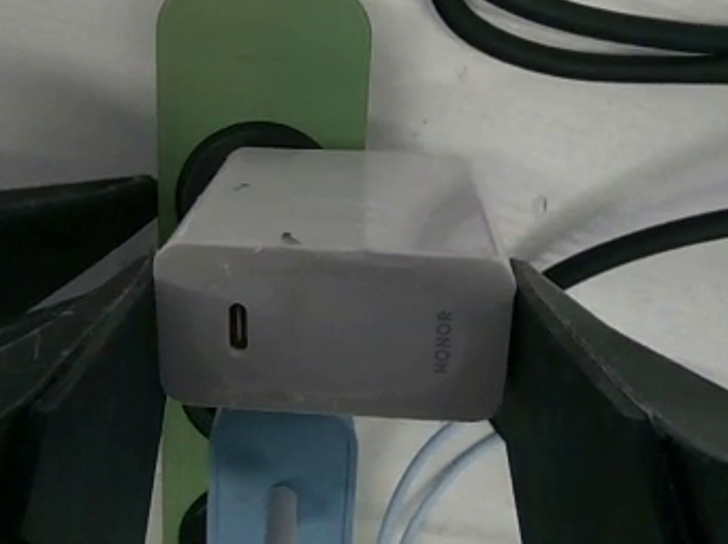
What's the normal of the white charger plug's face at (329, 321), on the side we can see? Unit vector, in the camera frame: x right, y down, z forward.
x=-0.06, y=0.33, z=-0.94
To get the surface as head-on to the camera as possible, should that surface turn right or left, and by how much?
turn it right by 6 degrees
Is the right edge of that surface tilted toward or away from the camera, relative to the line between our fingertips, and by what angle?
toward the camera by 5 degrees
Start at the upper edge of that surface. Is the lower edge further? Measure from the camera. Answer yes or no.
yes
